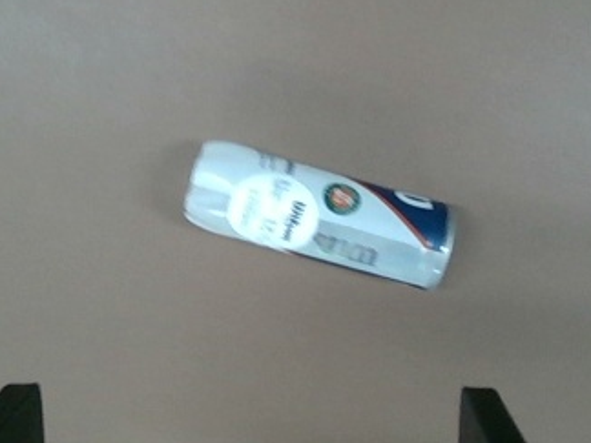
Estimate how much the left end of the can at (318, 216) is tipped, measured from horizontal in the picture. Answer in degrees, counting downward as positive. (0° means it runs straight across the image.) -15
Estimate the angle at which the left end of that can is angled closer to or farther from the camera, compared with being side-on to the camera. Closer by 6 degrees.
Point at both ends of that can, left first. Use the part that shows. (189, 181) and (450, 251)
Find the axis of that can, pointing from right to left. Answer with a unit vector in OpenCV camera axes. (-0.96, -0.26, -0.07)
